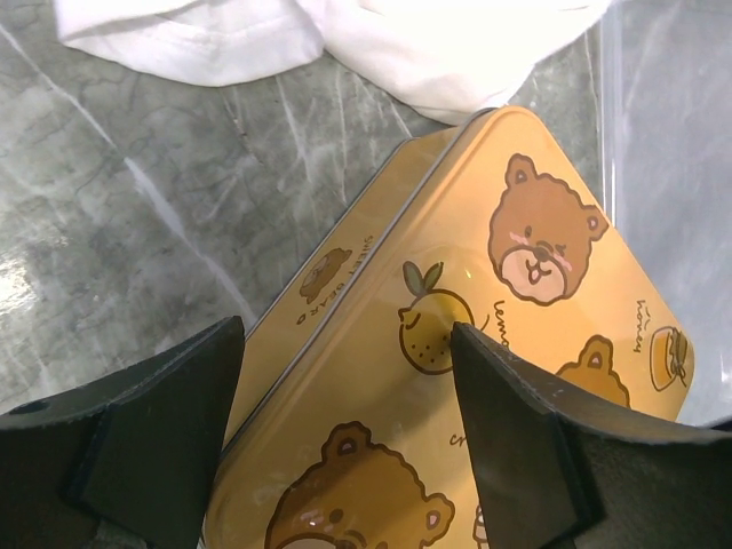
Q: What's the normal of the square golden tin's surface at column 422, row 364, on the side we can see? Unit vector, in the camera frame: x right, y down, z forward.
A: (0.47, 0.07, -0.88)
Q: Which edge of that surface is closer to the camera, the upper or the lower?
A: upper
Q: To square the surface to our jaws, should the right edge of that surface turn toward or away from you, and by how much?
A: turn it 28 degrees toward me
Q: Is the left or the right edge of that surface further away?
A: right
